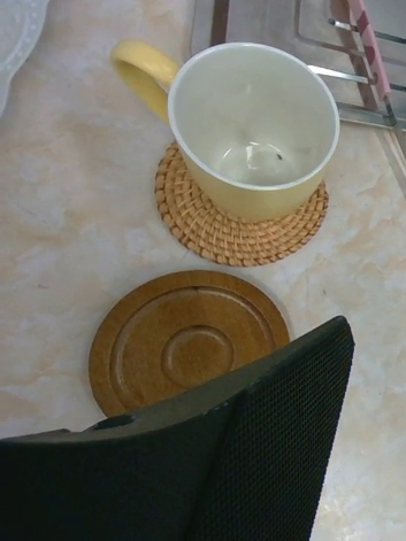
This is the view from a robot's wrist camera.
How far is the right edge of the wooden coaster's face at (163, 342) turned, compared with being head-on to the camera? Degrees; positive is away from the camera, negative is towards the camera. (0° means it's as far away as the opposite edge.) -5
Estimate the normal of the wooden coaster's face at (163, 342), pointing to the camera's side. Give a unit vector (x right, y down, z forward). [-0.03, -0.12, -0.99]
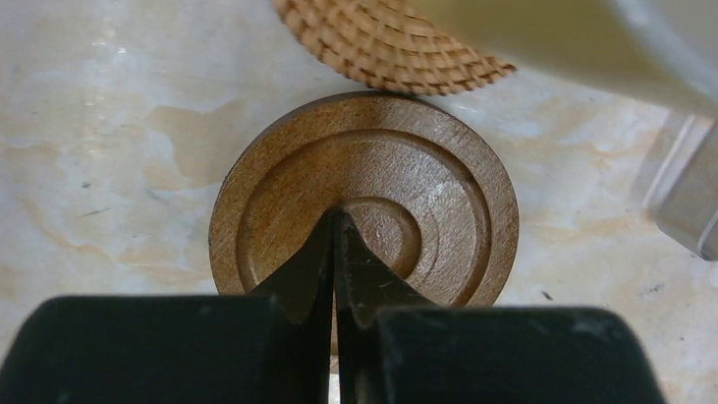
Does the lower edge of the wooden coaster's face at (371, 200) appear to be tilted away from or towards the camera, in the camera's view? away from the camera
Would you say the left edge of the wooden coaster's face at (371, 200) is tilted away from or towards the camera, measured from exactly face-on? towards the camera
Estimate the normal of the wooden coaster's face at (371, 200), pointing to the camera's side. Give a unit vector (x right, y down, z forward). [0.11, 0.37, -0.92]
